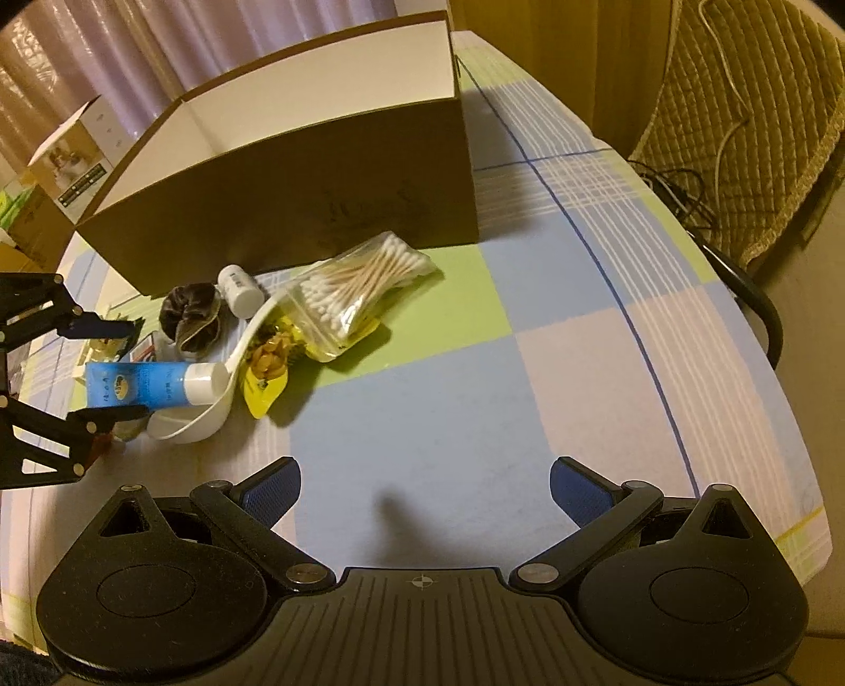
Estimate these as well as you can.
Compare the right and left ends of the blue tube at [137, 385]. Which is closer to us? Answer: Right
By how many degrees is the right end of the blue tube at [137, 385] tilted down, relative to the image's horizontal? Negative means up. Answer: 0
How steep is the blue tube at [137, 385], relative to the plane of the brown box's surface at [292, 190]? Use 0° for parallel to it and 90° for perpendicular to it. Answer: 0 degrees
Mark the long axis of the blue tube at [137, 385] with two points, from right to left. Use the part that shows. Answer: [190, 385] and [85, 385]
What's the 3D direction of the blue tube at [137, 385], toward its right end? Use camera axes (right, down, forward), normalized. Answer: x=0.99, y=-0.03, z=-0.11
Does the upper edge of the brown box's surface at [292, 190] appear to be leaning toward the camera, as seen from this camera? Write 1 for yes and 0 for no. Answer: 1
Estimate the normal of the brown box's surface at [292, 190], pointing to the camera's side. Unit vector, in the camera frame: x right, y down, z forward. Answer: x=-0.02, y=0.88, z=-0.48
